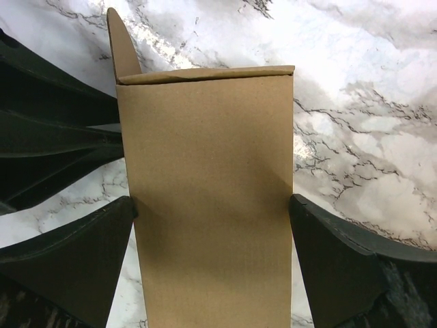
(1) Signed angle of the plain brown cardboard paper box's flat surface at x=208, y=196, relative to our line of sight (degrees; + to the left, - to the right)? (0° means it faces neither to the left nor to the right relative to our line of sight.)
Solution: 3
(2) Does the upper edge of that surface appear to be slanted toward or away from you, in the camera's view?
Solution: Toward.
